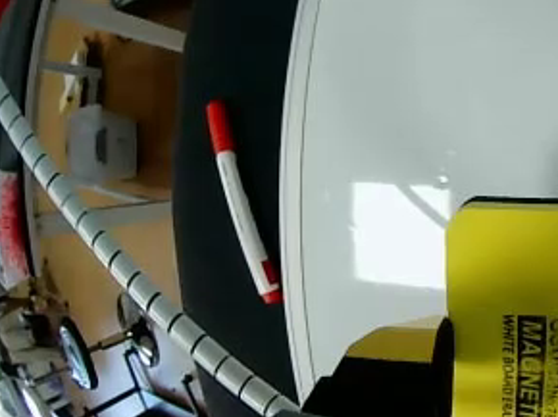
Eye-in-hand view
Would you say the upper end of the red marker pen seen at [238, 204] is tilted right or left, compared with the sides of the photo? Left
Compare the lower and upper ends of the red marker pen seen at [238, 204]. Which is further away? Upper
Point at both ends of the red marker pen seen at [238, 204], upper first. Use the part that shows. [213, 101] and [276, 304]
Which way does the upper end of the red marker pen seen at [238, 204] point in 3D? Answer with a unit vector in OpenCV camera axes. (-0.33, -0.94, 0.10)
